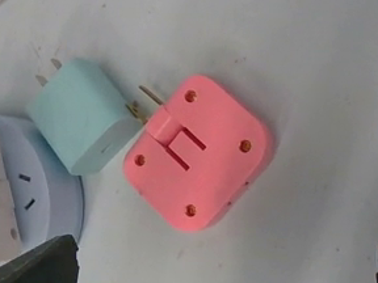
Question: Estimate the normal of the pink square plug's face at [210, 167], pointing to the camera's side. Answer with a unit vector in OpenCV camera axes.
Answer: [-0.41, -0.08, -0.91]

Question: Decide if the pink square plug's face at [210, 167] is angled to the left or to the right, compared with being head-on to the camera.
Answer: Left.

